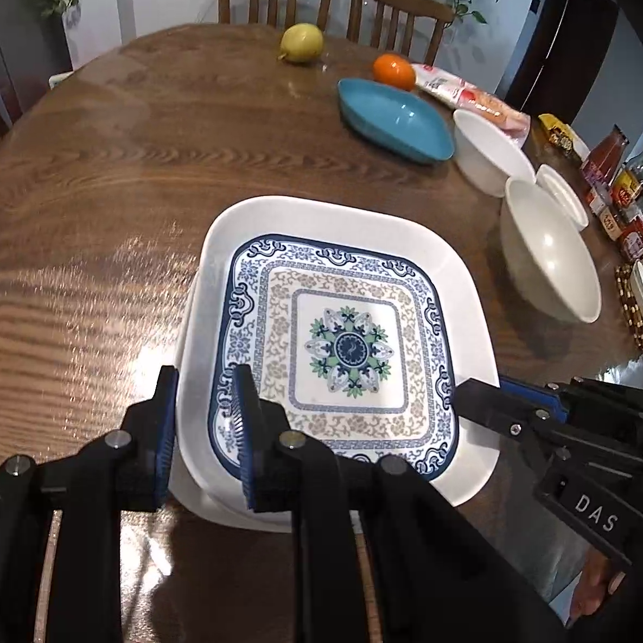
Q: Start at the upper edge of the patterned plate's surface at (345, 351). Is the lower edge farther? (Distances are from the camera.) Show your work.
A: Normal (right, down, forward): x=0.31, y=-0.43, z=-0.84
Result: no
